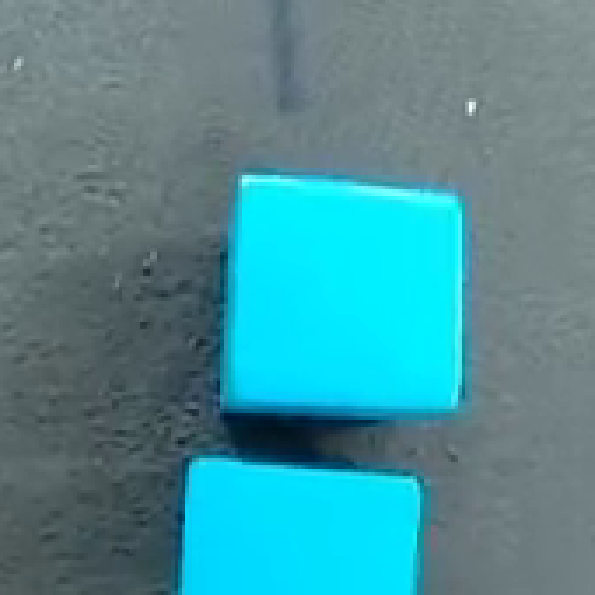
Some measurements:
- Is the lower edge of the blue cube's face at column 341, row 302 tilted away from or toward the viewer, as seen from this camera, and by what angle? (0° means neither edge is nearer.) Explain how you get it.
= Normal (right, down, forward): x=0.15, y=-0.20, z=-0.97
Result: Toward the viewer by 11 degrees.
